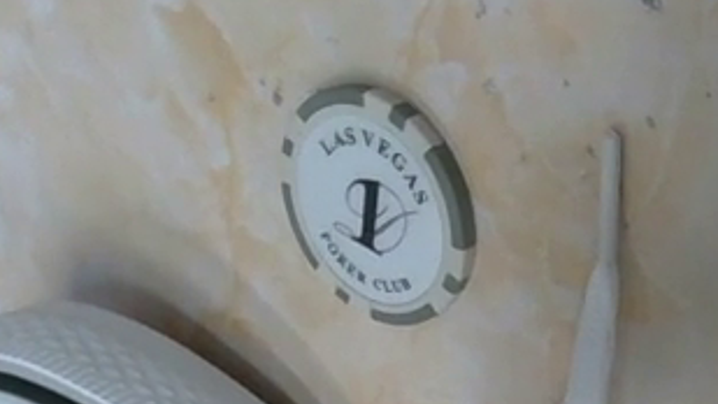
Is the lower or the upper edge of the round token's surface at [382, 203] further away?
the lower edge
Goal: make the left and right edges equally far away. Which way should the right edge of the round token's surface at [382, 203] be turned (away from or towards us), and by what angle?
turn it away from us by 43 deg
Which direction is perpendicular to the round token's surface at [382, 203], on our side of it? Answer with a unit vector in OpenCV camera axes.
x=-0.66, y=0.30, z=-0.69
